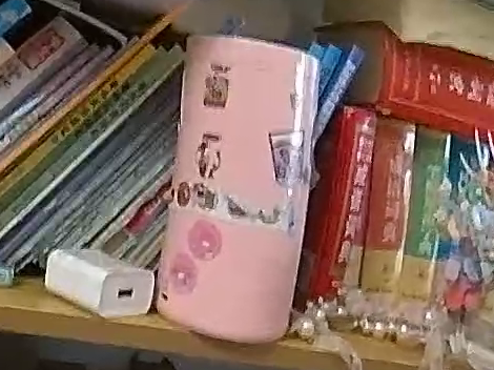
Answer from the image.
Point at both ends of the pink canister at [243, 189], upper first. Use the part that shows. [258, 40] and [217, 337]
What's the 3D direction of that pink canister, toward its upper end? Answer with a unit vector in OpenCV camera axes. (0.17, -0.98, -0.05)
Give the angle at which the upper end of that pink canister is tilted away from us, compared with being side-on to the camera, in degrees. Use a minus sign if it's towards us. -3
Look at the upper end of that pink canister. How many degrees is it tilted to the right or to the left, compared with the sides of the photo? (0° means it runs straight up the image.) to the right by 8°
